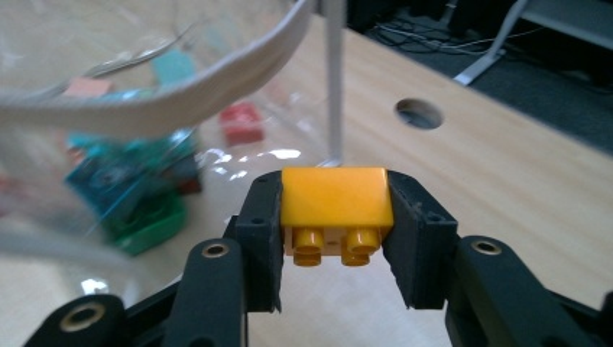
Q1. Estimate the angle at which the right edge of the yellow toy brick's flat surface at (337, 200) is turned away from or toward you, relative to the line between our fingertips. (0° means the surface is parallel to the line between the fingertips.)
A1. 2 deg toward me

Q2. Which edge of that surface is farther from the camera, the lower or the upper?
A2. the upper edge

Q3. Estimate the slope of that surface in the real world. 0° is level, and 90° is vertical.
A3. 11 deg

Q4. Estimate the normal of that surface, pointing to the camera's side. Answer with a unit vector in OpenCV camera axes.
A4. x=-0.02, y=-0.51, z=-0.86

